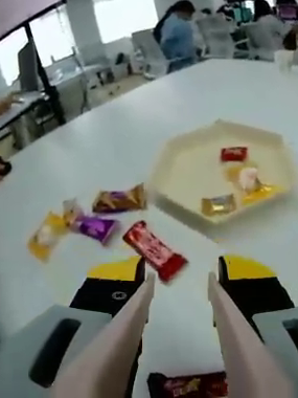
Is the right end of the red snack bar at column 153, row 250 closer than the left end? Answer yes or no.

yes

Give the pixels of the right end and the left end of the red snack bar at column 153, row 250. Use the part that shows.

column 177, row 272 and column 129, row 227

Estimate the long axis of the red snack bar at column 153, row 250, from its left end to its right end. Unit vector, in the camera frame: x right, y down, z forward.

[0.60, 0.48, -0.64]

